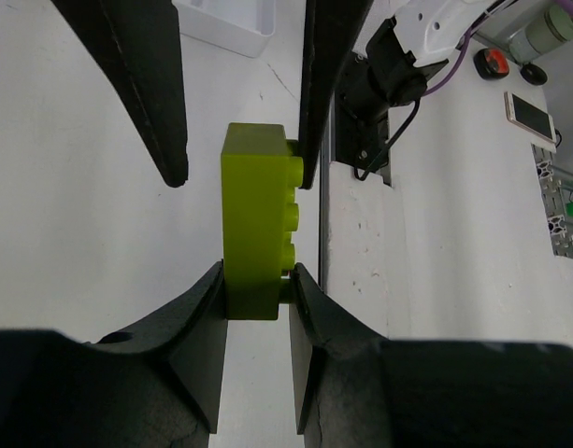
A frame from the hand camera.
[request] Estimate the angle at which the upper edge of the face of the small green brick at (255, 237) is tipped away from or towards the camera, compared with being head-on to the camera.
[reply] towards by 34°
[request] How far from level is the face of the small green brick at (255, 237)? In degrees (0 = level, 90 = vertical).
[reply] 54°
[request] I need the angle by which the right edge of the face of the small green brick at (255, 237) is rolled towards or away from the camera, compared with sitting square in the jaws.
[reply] away by 2°
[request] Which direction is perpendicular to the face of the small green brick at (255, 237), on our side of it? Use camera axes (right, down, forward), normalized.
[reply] x=0.06, y=0.53, z=-0.85
